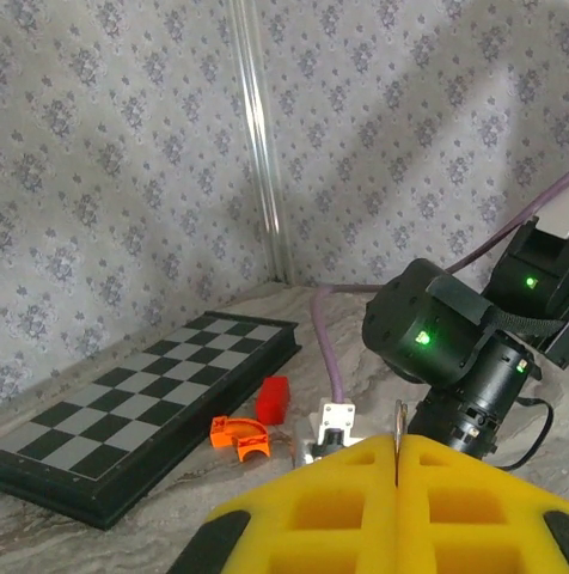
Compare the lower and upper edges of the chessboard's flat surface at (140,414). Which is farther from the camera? upper
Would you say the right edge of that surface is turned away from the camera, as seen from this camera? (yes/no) no
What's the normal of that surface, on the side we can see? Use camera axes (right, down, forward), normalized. x=-0.13, y=-0.92, z=-0.36
